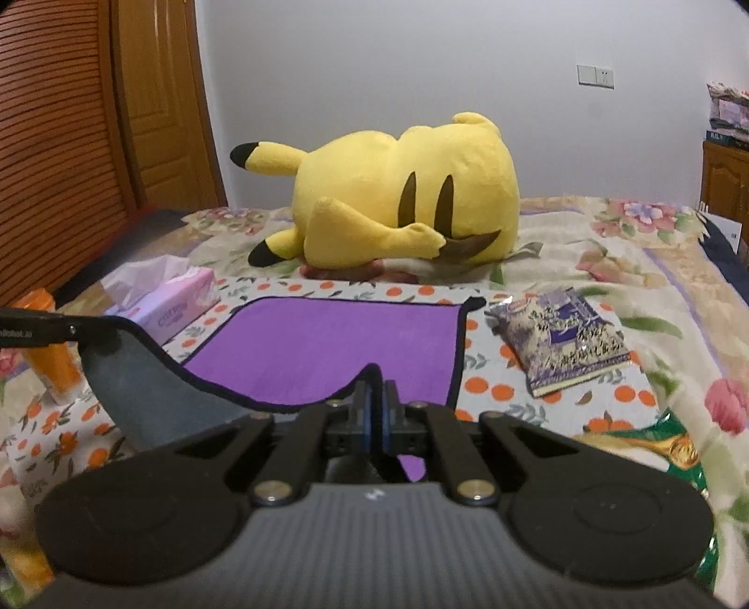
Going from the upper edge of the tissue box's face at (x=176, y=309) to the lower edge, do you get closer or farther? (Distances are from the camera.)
farther
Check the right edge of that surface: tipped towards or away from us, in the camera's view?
away
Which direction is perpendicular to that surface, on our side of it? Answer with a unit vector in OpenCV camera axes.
[0.92, 0.15, -0.37]
